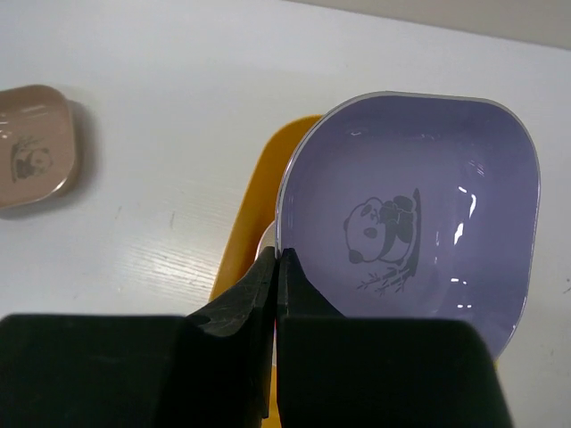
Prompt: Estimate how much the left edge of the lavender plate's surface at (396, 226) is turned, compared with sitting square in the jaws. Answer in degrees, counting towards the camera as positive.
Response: 4

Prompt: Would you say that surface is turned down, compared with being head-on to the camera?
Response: Yes

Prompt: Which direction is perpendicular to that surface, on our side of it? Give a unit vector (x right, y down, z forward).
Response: x=0.05, y=0.11, z=-0.99

